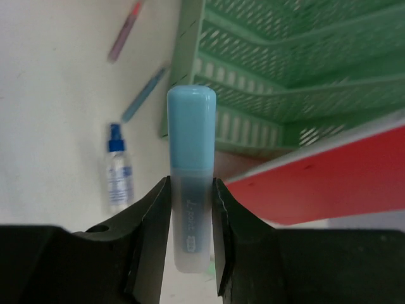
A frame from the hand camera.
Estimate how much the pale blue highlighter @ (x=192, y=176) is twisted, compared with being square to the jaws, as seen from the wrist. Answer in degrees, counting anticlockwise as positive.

-1

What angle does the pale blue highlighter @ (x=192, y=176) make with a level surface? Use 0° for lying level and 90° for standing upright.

25°

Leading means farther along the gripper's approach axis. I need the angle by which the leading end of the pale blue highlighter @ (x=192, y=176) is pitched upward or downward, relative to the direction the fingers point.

65° up

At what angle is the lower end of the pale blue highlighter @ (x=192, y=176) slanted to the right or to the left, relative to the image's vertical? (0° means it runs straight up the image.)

0°

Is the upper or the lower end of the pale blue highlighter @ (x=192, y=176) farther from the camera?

lower

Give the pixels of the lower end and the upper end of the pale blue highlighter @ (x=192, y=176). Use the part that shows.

(x=192, y=272) and (x=192, y=85)

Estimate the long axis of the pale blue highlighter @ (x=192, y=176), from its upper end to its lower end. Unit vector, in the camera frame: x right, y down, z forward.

(-0.02, 0.91, 0.43)

